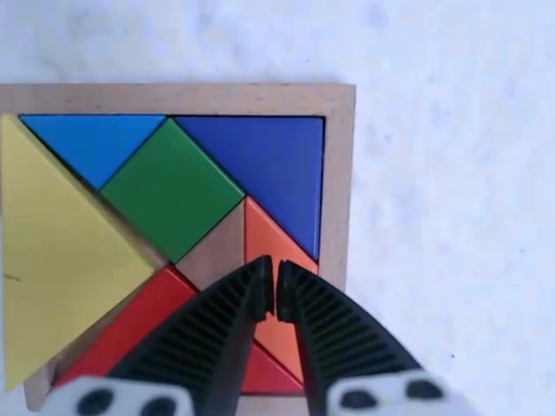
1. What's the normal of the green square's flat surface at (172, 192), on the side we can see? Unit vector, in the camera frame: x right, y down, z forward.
x=-0.06, y=0.18, z=-0.98
